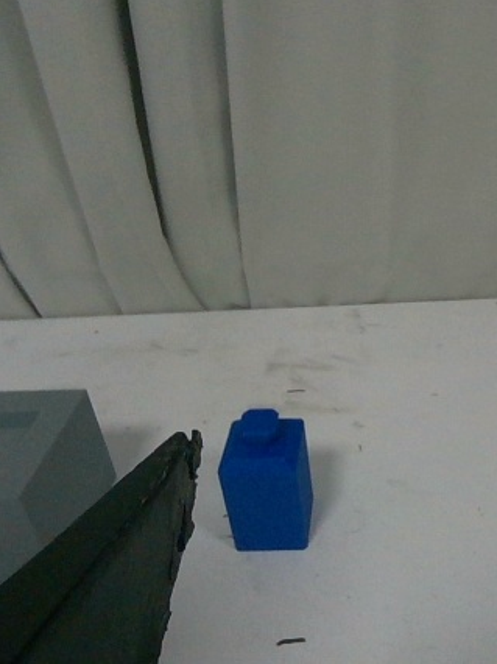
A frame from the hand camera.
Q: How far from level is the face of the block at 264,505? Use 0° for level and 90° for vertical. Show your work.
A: Normal (right, down, forward): (-0.14, 0.57, -0.81)
Up: (-0.14, -0.83, -0.54)
Result: 89°.
